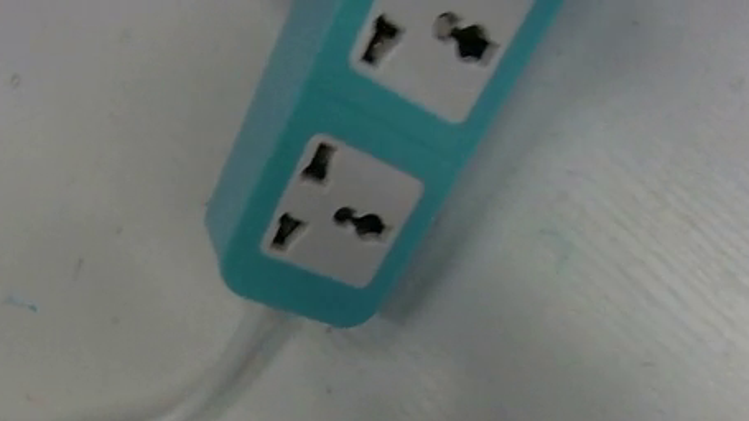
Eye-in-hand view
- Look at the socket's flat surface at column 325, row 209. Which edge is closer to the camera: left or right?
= left
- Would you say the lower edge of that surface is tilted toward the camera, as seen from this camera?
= nope
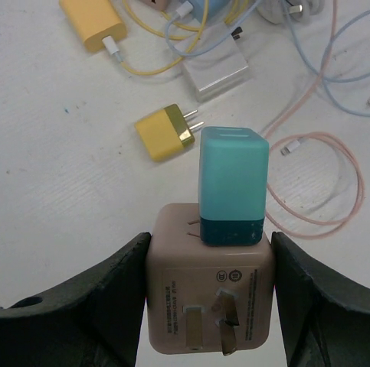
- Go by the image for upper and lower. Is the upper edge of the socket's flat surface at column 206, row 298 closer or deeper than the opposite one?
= closer
